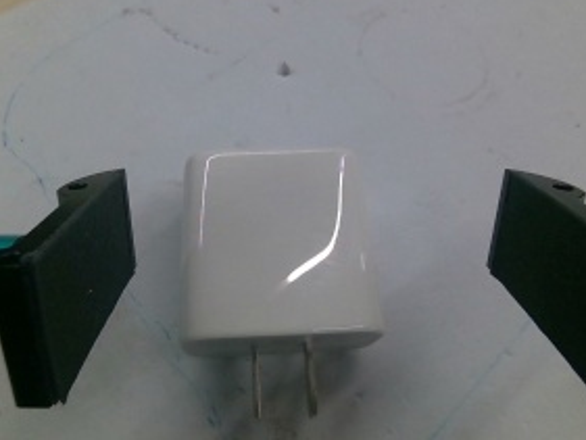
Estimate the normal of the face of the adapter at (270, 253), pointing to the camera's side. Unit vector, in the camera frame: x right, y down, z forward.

x=0.08, y=-0.42, z=-0.90

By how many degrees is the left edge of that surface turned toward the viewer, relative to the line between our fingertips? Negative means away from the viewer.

2

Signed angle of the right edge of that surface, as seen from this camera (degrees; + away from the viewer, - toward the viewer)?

2

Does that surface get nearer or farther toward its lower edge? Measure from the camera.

Nearer

